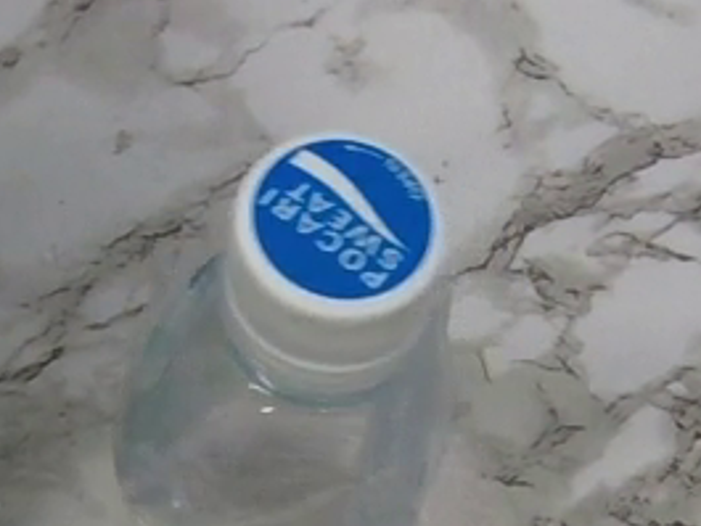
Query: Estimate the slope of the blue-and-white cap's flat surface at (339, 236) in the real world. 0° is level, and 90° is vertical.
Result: 8 deg
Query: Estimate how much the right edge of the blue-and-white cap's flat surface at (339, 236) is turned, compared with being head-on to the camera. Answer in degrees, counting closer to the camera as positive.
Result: -4
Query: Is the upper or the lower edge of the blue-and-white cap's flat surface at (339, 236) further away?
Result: upper
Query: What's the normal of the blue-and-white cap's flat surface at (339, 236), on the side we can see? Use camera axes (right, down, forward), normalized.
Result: [0.07, -0.49, -0.87]
